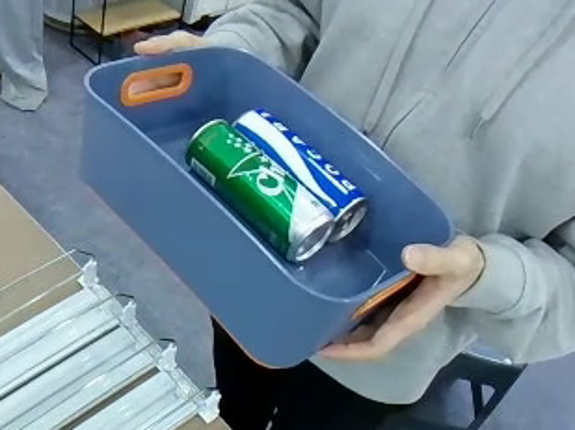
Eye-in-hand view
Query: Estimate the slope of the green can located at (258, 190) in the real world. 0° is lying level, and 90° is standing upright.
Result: 2°.
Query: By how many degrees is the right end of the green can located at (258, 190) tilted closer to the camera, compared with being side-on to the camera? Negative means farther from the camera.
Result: 23
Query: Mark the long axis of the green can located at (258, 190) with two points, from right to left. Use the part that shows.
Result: (318, 249) and (196, 133)
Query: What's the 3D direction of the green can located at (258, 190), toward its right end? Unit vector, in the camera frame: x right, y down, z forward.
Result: x=0.67, y=0.66, z=-0.33
